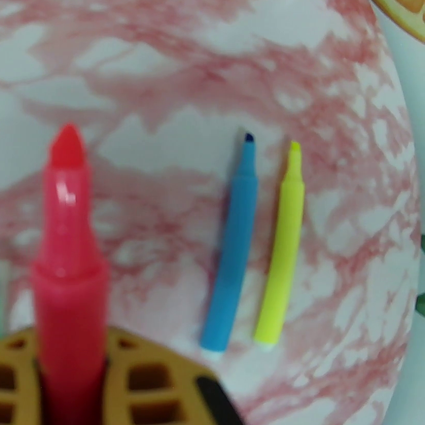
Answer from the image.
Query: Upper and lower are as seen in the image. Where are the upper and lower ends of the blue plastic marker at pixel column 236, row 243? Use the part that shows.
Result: column 249, row 133 and column 210, row 350
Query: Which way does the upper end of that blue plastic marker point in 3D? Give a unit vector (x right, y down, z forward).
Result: (0.15, -0.98, 0.15)
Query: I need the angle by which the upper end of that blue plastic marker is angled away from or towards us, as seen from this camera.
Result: Away from us by 5°
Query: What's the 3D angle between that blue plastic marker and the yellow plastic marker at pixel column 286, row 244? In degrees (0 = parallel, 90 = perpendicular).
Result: 2°
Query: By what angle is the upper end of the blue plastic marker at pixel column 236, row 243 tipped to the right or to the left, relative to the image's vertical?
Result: To the right by 10°
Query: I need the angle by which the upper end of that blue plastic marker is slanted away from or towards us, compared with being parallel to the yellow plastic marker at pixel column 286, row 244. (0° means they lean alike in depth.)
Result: Towards us by 1°
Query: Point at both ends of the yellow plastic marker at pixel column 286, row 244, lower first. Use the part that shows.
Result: column 265, row 344 and column 293, row 141
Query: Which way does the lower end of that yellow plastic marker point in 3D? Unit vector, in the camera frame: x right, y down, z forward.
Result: (-0.14, 0.98, -0.17)
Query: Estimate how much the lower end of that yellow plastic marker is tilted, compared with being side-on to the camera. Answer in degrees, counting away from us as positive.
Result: -7
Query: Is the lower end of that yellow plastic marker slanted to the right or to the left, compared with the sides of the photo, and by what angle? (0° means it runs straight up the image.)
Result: To the left by 8°
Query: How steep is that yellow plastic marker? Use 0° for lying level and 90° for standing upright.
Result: 2°
